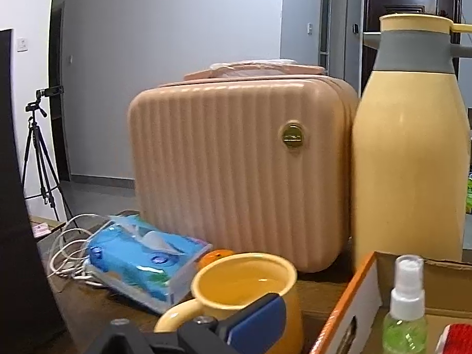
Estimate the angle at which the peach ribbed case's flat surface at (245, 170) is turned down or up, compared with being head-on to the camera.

16° down

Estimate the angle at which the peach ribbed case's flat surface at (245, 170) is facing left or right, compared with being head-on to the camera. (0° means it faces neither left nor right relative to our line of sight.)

28° left

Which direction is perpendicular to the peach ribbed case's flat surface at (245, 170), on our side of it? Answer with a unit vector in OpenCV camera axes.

x=-0.47, y=0.26, z=-0.84

